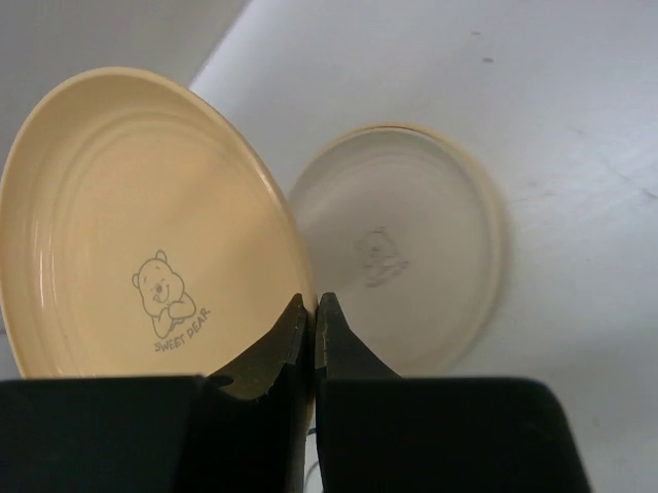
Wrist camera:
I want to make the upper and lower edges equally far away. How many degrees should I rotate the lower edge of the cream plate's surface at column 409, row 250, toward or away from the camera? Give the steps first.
Normal (right, down, forward): [-0.62, -0.04, -0.78]
Result: Turn it away from the camera by 2°

